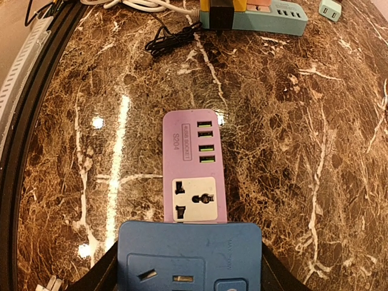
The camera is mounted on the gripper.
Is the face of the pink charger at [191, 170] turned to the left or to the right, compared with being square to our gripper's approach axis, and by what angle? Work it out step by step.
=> Normal (right, down, forward): (-0.04, -0.33, -0.94)
Fingers: (-0.02, -0.43, 0.90)
Result: 4 degrees left
